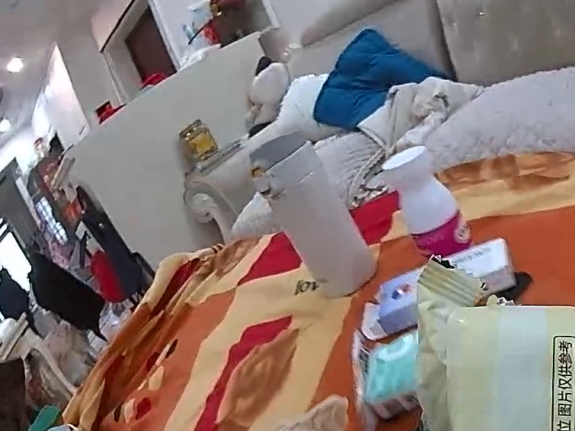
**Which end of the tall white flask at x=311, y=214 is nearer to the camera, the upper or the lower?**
the upper end

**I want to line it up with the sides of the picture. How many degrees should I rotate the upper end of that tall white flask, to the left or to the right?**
turn it 31 degrees to the right

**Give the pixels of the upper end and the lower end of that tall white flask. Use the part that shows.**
x=269, y=139 and x=357, y=288

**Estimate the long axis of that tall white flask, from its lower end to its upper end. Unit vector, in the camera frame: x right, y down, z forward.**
[-0.54, -0.81, -0.23]

